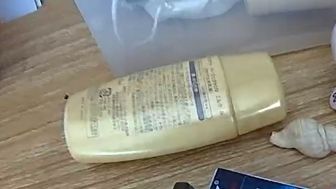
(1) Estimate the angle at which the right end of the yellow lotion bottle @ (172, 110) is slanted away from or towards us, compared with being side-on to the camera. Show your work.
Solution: Ends: right (281, 79); left (64, 142)
Axis, left to right (right, down, forward): (0.96, -0.27, -0.09)
Result: Towards us by 6 degrees.
